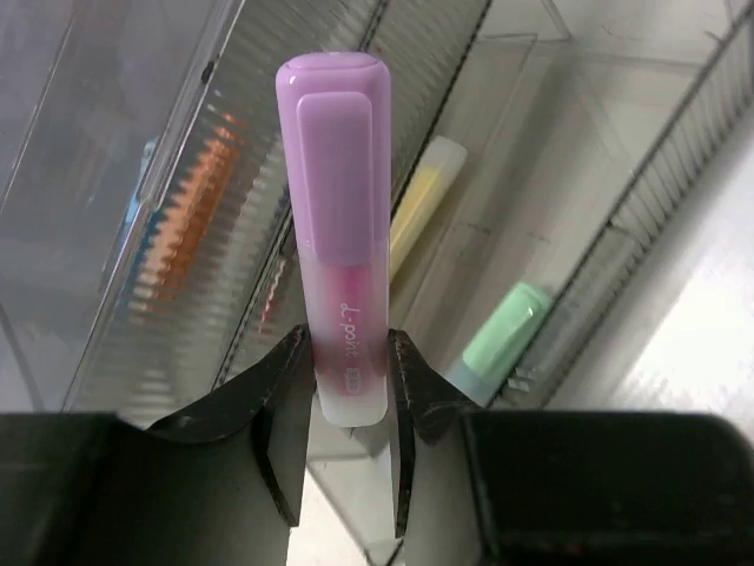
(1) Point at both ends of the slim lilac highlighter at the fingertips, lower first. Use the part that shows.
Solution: [356, 426] and [328, 52]
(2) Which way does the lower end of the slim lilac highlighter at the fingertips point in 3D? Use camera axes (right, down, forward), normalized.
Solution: (0.02, 0.80, 0.60)
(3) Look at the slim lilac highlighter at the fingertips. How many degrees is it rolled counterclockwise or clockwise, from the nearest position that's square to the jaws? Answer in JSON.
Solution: {"direction": "CCW", "degrees": 1}
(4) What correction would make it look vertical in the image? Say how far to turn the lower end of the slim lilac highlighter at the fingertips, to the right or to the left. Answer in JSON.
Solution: {"turn": "left", "degrees": 4}
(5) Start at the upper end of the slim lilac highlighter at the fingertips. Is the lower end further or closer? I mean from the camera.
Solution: Further
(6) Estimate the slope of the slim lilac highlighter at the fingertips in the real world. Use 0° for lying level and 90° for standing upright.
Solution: 39°
